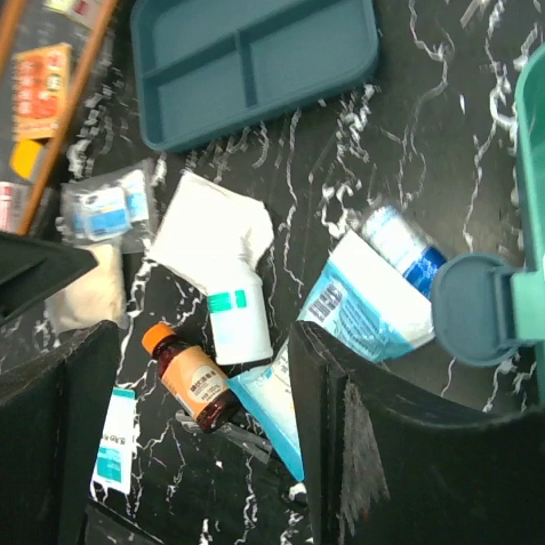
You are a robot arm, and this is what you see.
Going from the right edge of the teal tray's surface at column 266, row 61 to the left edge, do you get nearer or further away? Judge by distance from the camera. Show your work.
Normal (right, down, forward): (-0.42, -0.06, -0.90)
Result: further away
